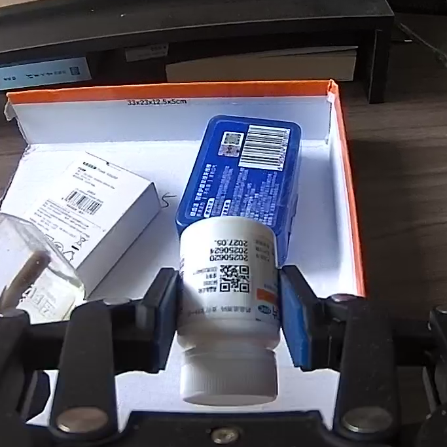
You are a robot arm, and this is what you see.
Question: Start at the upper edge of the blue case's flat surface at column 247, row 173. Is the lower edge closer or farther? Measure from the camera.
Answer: closer

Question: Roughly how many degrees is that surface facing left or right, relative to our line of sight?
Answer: left by 4°

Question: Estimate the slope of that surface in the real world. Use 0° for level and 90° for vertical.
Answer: 0°

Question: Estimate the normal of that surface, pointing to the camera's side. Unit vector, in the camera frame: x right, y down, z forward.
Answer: x=-0.09, y=-0.59, z=-0.80

